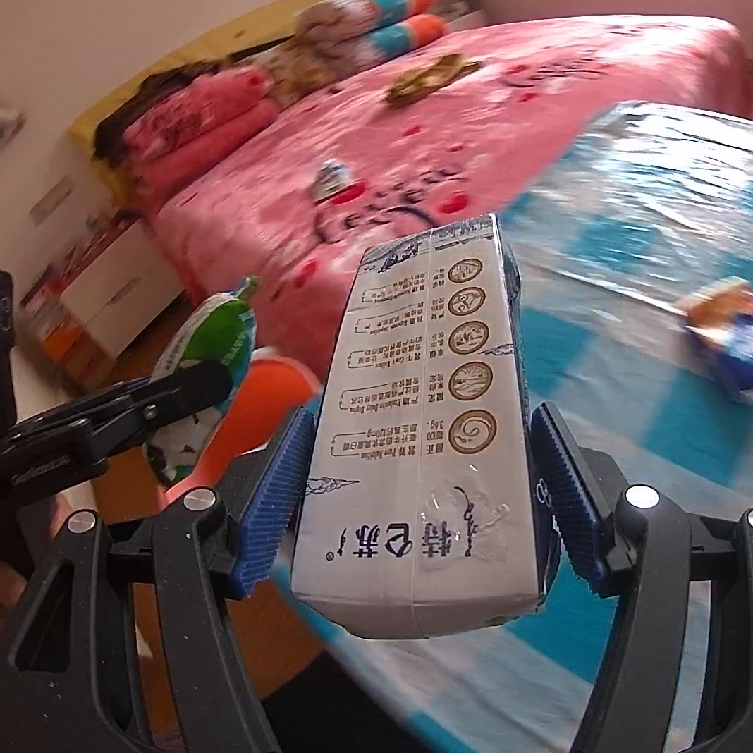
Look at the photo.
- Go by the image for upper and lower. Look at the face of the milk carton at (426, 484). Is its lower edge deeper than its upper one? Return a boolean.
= False
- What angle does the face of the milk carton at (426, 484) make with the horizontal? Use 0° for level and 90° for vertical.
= 2 degrees
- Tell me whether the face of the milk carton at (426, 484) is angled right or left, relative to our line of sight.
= Left
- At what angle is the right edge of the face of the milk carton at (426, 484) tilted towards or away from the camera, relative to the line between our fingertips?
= Towards by 18 degrees
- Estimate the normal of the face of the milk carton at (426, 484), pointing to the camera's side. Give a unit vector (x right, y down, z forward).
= x=-0.40, y=-0.54, z=-0.75
